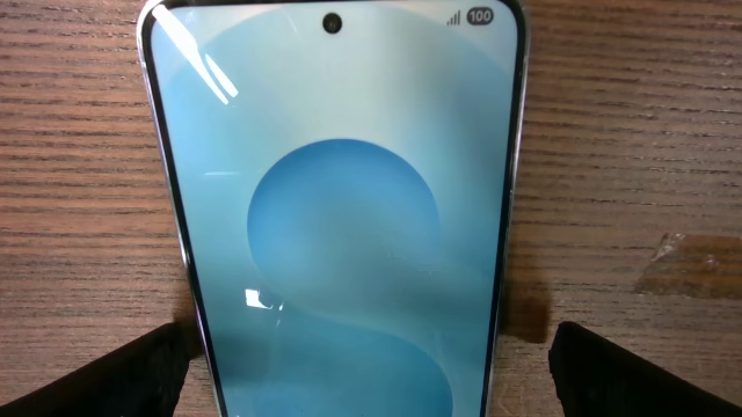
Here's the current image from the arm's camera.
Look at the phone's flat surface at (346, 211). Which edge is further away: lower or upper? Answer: the lower edge
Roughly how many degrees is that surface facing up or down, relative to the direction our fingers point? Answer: 7 deg up
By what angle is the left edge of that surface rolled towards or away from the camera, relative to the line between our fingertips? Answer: 3 deg towards the camera
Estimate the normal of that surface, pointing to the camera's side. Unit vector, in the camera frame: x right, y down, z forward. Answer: (0.05, 0.33, -0.94)
